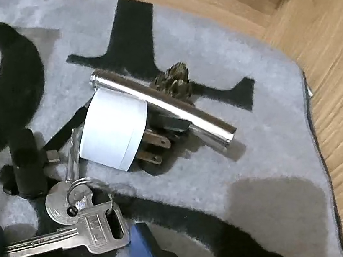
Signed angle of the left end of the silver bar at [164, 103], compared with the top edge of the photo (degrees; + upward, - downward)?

26

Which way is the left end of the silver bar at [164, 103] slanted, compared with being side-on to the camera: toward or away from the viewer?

Away

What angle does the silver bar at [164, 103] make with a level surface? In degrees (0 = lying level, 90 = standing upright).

10 deg

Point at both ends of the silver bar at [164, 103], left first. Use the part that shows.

[92, 72] and [232, 139]

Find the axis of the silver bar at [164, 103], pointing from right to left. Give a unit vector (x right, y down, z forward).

(-0.87, -0.44, 0.24)

